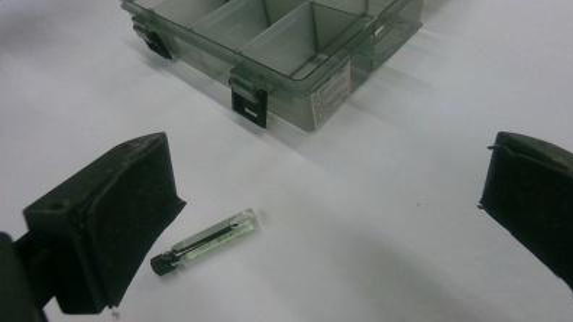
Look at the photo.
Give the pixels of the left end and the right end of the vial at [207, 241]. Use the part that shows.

[152, 269] and [256, 216]

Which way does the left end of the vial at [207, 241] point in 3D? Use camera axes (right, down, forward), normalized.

x=-0.89, y=0.44, z=-0.11

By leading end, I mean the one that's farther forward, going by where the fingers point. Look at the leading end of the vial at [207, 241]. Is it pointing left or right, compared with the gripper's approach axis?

right

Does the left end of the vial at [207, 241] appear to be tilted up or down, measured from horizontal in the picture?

down

